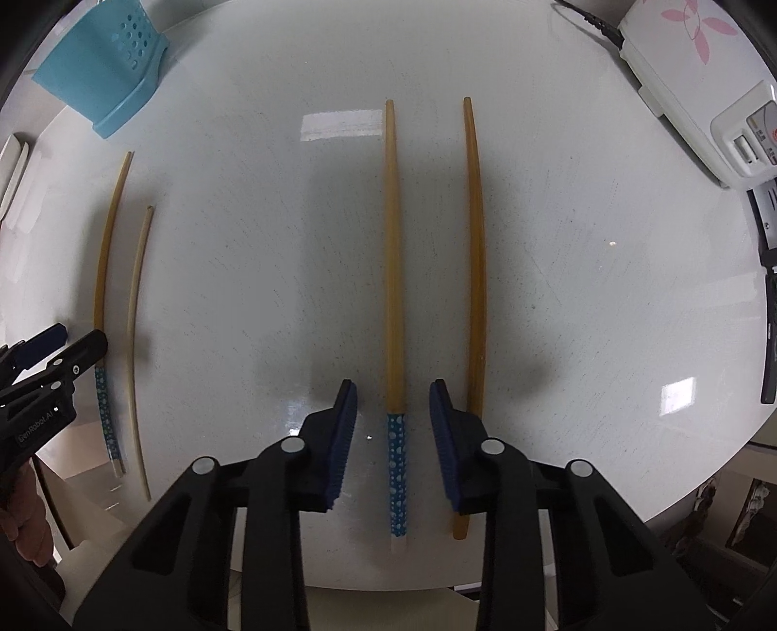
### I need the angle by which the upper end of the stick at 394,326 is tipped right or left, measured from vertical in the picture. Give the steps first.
Ends: upper 390,100; lower 399,552
Result: 1° left

